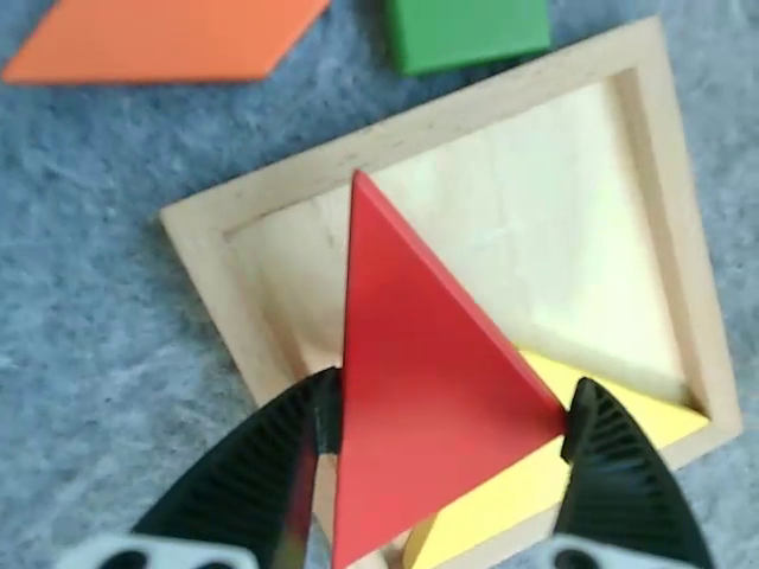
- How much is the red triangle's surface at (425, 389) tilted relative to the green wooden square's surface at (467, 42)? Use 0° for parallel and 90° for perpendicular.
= 20 degrees
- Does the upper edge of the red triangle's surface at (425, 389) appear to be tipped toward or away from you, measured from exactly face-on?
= toward
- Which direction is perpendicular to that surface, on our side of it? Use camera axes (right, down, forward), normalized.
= x=-0.06, y=0.44, z=-0.90
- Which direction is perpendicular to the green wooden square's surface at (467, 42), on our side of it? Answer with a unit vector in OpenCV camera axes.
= x=0.22, y=0.23, z=-0.95
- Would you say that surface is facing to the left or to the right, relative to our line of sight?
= right
